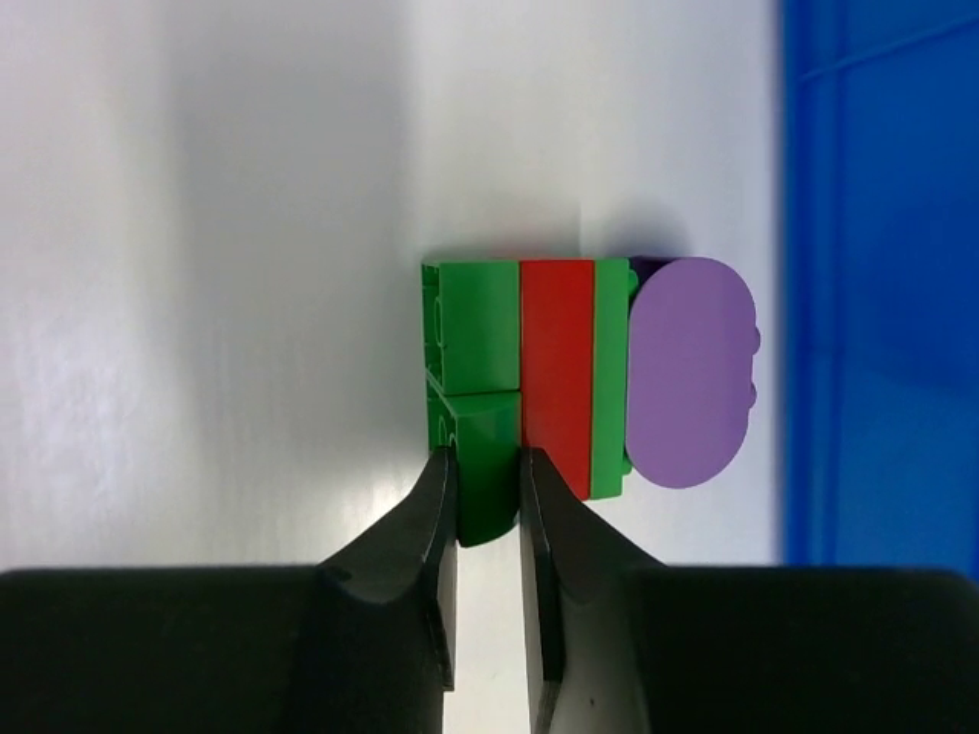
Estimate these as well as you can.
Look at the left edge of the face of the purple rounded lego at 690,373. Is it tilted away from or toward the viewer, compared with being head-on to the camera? Toward.
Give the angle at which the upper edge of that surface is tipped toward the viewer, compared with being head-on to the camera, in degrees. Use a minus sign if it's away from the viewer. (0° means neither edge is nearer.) 12
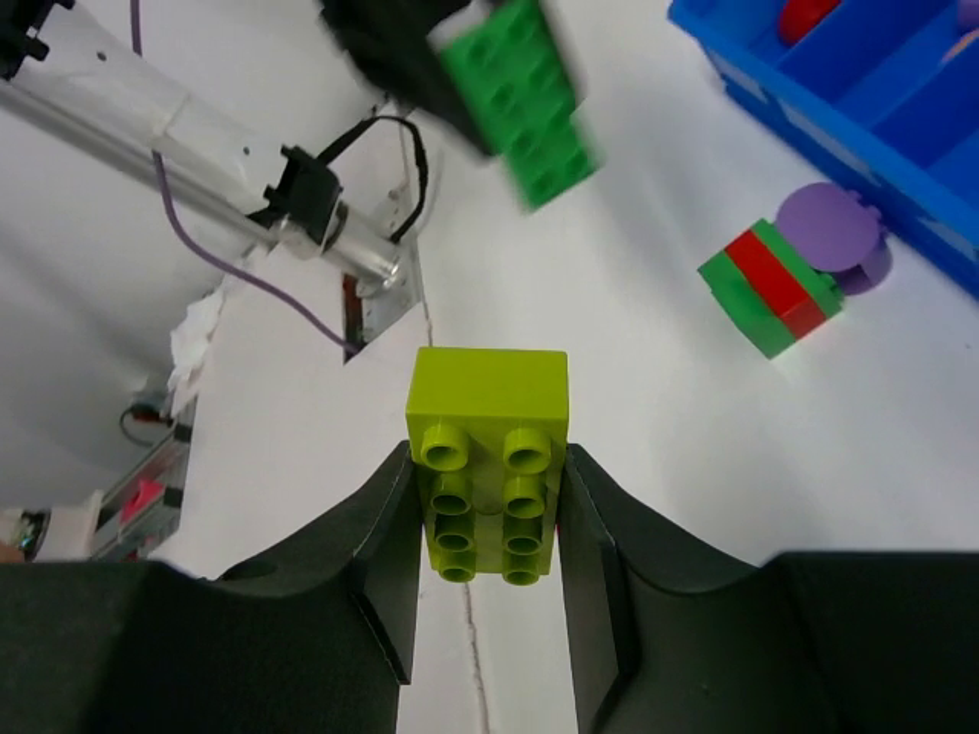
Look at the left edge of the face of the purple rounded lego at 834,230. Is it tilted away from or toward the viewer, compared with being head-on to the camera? Away.
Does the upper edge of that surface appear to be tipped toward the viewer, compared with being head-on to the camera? No.
